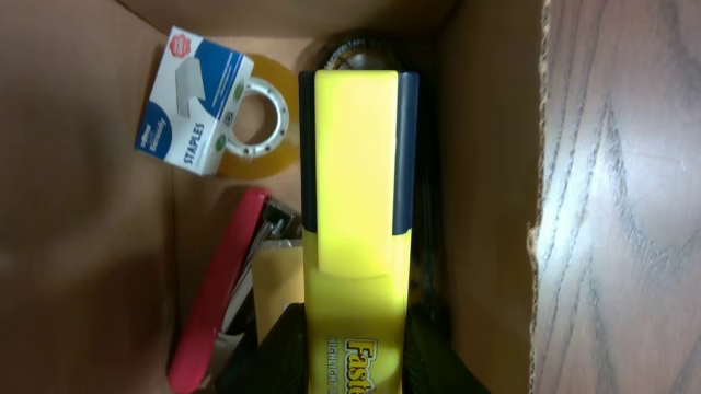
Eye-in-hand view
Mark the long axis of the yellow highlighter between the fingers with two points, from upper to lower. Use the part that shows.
(x=357, y=70) and (x=360, y=393)

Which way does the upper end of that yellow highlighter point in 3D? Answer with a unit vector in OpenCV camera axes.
[-0.01, -0.97, -0.25]

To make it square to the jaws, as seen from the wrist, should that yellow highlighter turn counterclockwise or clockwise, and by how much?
Turn it CW by 1 degree.

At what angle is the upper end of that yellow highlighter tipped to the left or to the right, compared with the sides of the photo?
0 degrees.

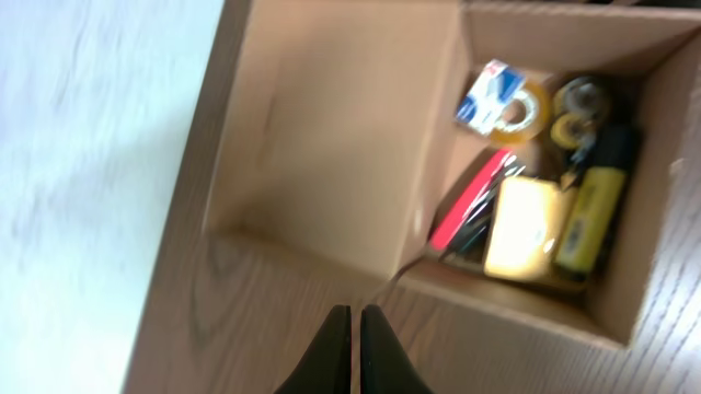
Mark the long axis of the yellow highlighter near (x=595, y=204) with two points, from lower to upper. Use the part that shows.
(x=568, y=277) and (x=623, y=125)

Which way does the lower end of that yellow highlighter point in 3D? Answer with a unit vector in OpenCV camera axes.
[-0.29, 0.95, 0.08]

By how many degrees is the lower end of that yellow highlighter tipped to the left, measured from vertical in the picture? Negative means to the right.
20

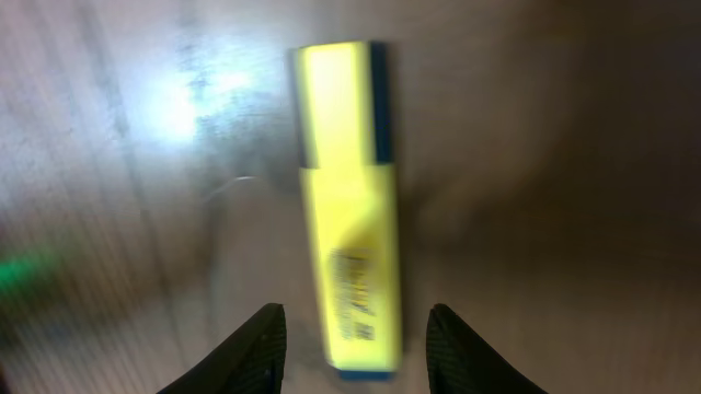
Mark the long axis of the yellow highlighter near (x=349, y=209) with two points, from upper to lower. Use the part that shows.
(x=335, y=43) and (x=363, y=380)

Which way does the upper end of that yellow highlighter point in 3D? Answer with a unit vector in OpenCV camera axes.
[-0.08, -0.94, -0.34]

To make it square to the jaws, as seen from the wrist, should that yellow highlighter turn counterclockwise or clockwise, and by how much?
Turn it CW by 5 degrees.

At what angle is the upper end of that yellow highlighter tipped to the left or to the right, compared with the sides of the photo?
Left by 5 degrees.

